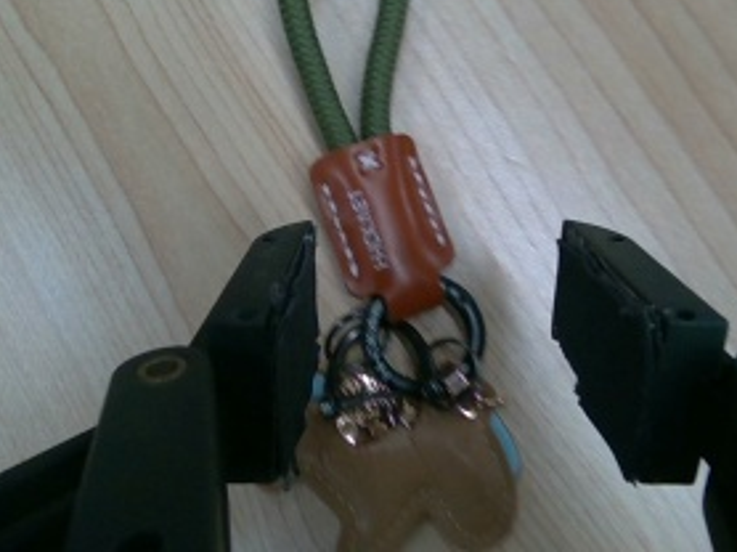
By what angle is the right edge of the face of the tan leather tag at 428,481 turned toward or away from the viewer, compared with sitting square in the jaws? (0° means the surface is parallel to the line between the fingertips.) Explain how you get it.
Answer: Normal (right, down, forward): x=-0.06, y=0.02, z=-1.00
Line between the fingertips: x=1.00, y=0.01, z=-0.03
Result: 2 degrees toward
